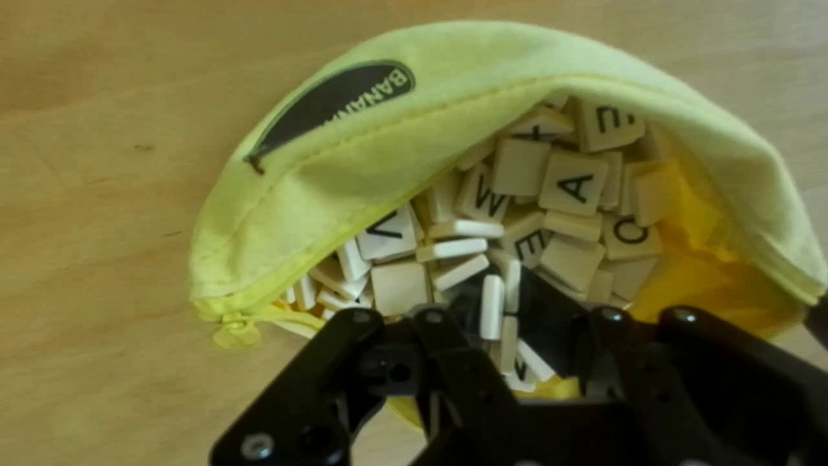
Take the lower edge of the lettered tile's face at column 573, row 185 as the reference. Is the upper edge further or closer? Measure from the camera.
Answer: closer
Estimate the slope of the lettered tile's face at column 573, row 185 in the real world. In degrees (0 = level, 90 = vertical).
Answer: 8°
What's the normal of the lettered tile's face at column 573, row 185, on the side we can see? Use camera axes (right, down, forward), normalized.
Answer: x=-0.06, y=0.29, z=-0.95
